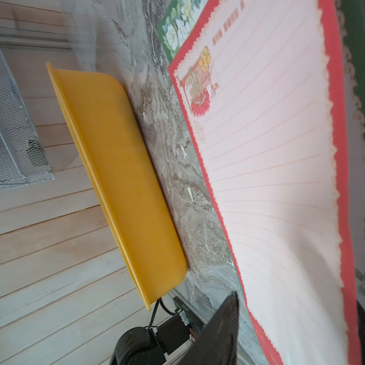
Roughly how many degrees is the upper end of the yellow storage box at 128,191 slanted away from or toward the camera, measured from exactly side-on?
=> 1 deg toward
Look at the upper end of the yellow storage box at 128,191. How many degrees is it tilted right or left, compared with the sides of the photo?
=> 20 deg left
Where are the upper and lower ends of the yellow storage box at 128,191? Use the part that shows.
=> 81,62 and 168,297
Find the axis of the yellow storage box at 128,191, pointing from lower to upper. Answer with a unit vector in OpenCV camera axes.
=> [-0.29, -0.96, -0.03]
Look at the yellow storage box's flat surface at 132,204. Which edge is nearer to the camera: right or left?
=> left
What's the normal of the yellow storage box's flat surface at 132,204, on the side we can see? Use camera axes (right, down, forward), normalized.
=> [0.51, -0.12, -0.85]
